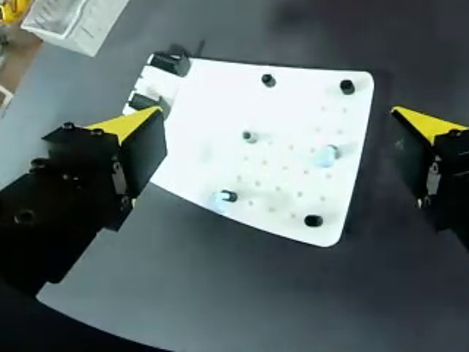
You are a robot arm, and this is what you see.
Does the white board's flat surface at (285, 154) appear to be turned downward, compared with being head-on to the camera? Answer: No
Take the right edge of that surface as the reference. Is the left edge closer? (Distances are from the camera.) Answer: No
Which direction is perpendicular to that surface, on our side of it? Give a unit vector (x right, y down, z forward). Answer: x=-0.49, y=-0.20, z=-0.85
